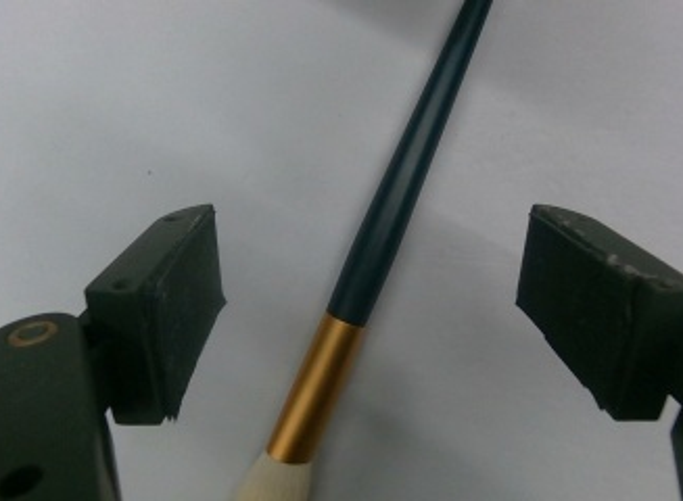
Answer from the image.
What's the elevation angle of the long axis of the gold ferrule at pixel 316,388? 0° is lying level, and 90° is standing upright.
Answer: 2°.
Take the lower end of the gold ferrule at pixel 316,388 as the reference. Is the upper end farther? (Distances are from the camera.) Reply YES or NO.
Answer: NO
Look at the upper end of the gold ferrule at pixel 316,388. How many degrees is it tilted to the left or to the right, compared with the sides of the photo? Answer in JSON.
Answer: {"direction": "right", "degrees": 23}
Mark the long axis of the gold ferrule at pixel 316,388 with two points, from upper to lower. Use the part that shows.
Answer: 345,320 and 285,464
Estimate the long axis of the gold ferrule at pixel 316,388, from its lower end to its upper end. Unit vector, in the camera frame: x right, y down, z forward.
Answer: (0.38, -0.92, -0.10)
